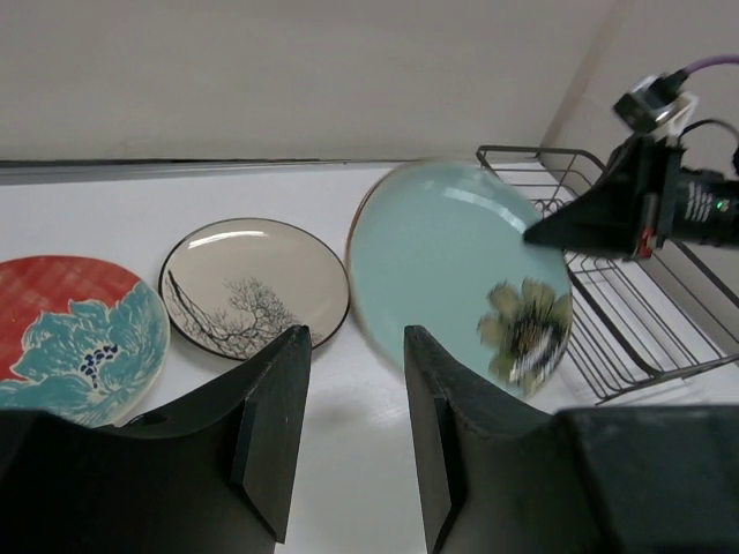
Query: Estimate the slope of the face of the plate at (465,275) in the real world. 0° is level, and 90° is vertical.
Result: 24°
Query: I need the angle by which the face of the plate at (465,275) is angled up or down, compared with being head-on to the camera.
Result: Up by 21°
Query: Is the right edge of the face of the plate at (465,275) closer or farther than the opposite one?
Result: Farther
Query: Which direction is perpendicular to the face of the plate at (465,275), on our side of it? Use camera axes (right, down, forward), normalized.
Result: x=0.35, y=-0.31, z=-0.89
